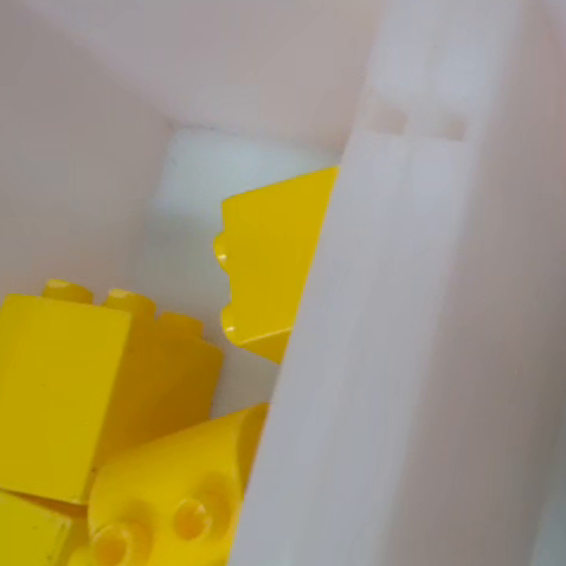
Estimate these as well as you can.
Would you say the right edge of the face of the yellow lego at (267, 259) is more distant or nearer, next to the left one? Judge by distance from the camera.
Nearer
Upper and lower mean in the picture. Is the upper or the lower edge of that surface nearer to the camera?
Lower
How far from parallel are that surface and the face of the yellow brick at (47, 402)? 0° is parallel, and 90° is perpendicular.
3 degrees
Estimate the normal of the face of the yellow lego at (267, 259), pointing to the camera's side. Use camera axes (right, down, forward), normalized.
x=-0.53, y=-0.27, z=-0.81
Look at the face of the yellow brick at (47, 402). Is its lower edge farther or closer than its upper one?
Closer
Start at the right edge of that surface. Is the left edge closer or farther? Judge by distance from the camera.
Farther
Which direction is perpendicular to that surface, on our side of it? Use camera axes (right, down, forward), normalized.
x=-0.50, y=-0.31, z=-0.81
